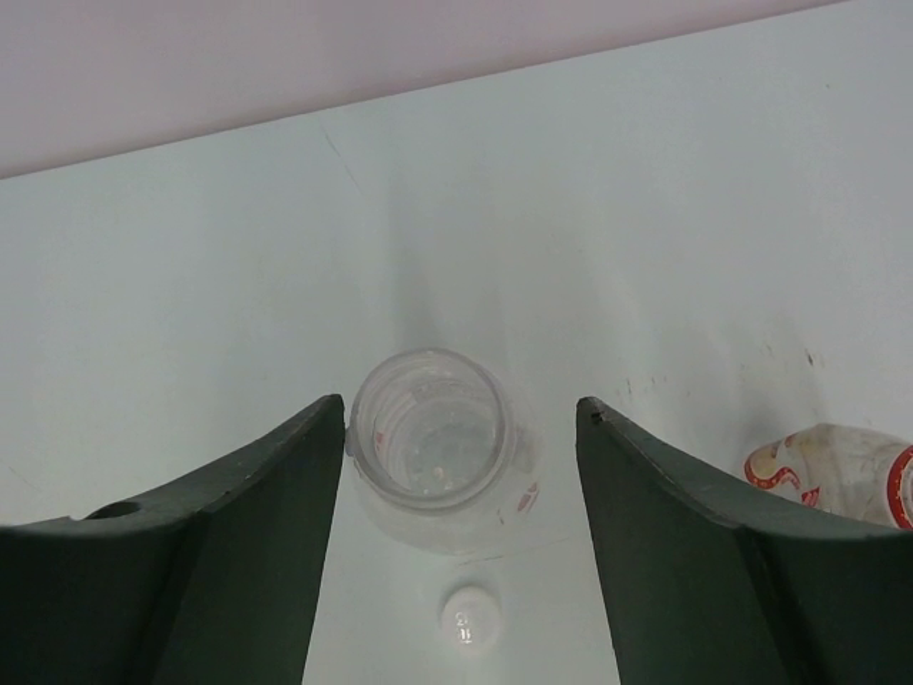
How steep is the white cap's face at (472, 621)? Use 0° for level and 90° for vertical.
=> 1°
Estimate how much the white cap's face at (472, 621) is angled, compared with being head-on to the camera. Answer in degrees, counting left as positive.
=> 3
